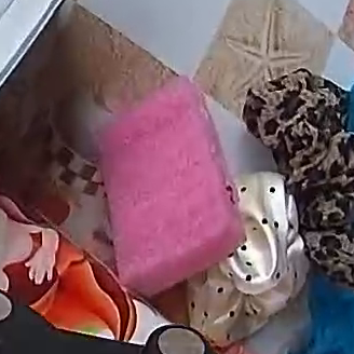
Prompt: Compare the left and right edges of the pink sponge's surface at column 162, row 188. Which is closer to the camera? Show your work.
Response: Normal (right, down, forward): (-0.41, -0.34, -0.85)
Result: Right.

